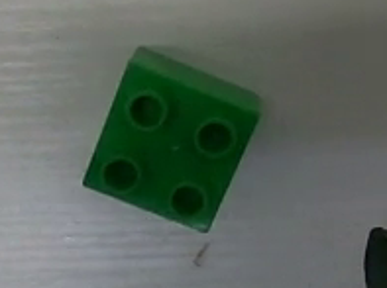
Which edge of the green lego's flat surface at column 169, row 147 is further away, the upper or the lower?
Lower
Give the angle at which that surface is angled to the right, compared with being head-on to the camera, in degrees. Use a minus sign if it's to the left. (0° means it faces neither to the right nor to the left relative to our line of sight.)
-2
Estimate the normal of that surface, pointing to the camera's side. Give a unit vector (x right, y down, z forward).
x=0.00, y=0.22, z=-0.98
